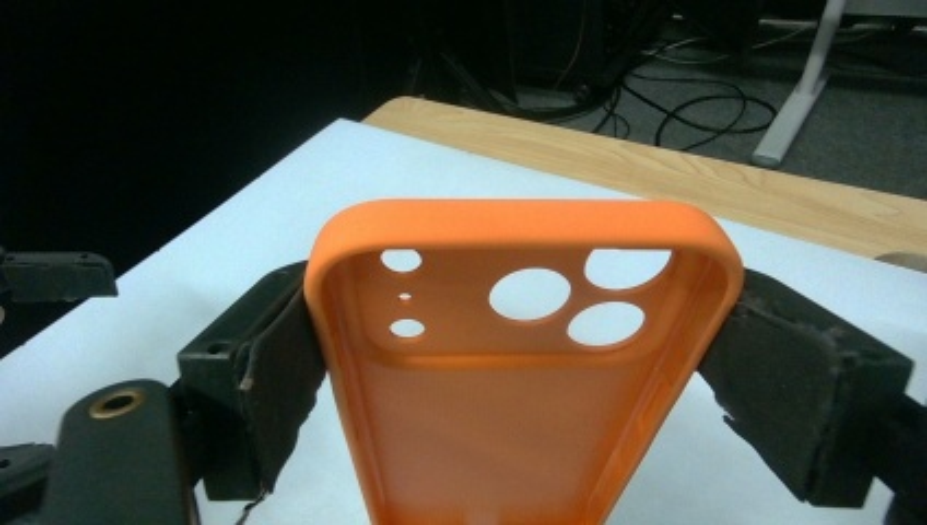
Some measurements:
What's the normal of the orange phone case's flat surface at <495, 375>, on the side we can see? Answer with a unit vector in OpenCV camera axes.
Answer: (0.00, 0.59, -0.81)
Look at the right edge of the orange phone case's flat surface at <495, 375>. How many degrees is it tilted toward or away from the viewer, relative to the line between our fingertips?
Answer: 0 degrees
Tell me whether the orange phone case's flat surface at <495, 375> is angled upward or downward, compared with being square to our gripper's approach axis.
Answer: Down
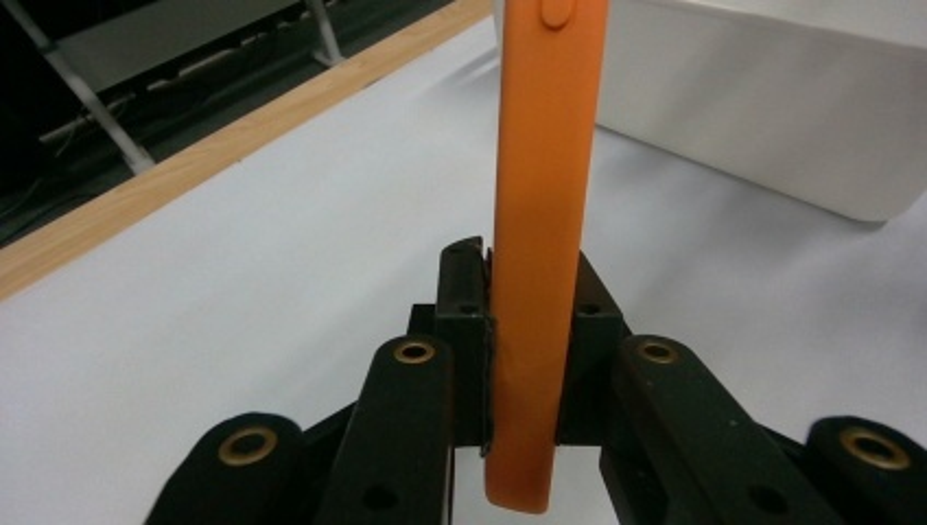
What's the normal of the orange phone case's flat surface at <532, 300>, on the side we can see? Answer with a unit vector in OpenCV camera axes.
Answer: (-0.13, 0.34, -0.93)
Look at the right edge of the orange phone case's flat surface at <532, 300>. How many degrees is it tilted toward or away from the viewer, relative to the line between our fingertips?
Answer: Toward by 8 degrees
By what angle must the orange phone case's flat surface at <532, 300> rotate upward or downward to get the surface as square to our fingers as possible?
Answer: Turn it up by 3 degrees
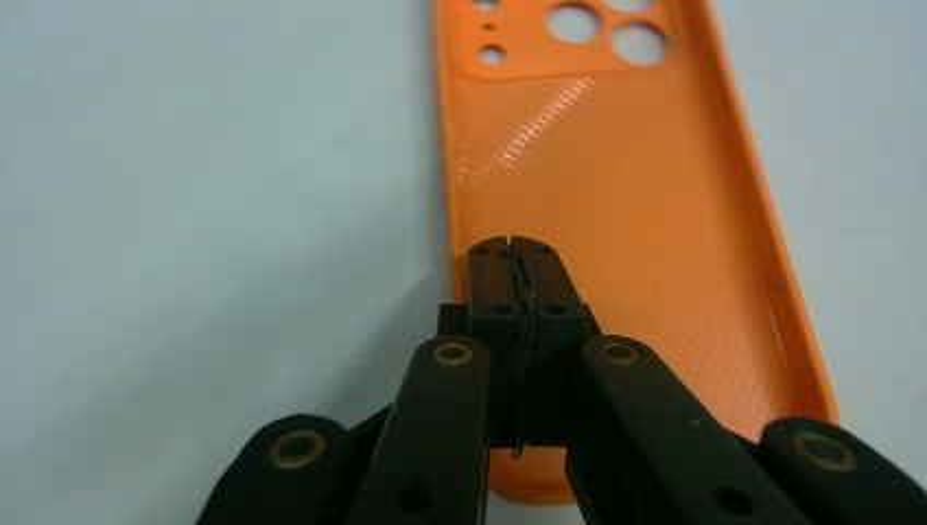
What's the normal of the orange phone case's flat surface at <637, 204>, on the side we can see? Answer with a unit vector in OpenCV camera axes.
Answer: (-0.02, -0.33, -0.94)
